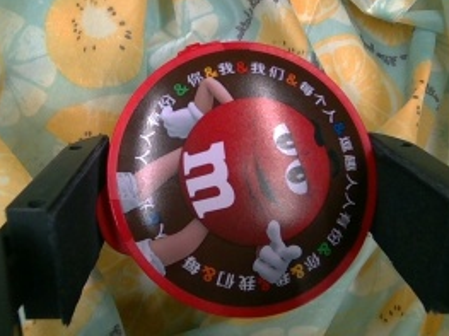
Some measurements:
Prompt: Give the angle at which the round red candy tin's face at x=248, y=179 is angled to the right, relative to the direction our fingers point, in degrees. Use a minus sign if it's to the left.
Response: 5

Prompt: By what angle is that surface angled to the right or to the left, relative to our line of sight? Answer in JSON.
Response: {"direction": "right", "degrees": 12}

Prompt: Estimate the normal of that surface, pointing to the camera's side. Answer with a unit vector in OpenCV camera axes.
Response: x=0.14, y=-0.01, z=-0.99

